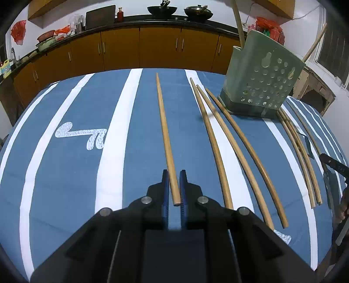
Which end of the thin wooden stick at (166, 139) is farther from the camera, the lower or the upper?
Upper.
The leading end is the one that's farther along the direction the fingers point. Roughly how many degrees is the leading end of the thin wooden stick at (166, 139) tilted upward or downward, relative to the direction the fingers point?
Up by 36 degrees.
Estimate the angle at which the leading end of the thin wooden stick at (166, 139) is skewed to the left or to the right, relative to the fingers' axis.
Left by 11 degrees.
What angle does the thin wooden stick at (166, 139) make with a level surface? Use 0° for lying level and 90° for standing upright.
1 degree.
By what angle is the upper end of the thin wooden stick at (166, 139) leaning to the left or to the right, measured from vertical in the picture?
Left by 9 degrees.
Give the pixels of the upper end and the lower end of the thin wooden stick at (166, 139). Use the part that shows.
(156, 72) and (177, 205)
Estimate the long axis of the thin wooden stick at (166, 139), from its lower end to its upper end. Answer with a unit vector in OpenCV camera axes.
x=-0.16, y=-0.77, z=0.62
